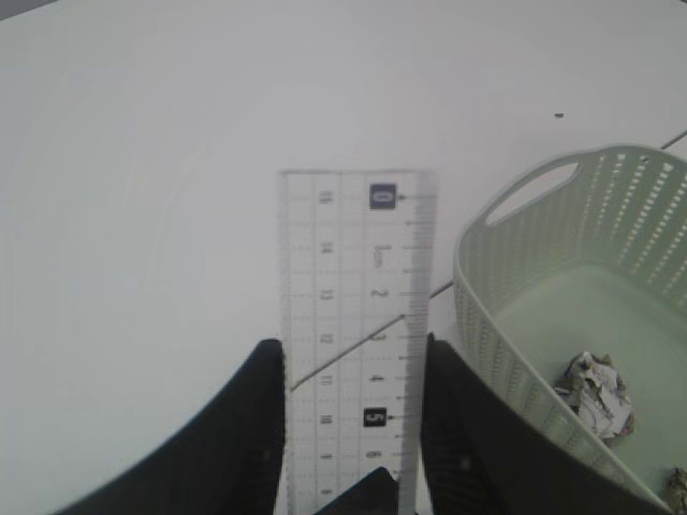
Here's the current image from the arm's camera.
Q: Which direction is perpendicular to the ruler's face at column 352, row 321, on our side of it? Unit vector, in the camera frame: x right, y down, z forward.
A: x=0.06, y=0.33, z=-0.94
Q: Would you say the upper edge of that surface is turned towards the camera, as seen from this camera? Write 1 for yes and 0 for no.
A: 1
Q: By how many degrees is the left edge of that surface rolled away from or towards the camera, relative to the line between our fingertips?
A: 4 deg towards.
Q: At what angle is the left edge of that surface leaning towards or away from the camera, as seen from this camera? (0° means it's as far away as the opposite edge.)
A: 5 deg towards.
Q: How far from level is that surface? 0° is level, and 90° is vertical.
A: 55 deg.
